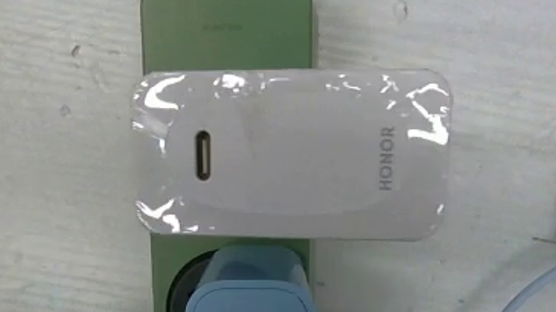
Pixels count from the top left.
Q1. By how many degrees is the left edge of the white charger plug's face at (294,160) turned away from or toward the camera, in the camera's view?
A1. 1° away

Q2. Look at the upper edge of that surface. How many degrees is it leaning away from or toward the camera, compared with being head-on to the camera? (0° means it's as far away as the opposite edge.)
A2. 1° away

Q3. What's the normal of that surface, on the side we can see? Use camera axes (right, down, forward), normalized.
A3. (-0.05, -0.03, -1.00)

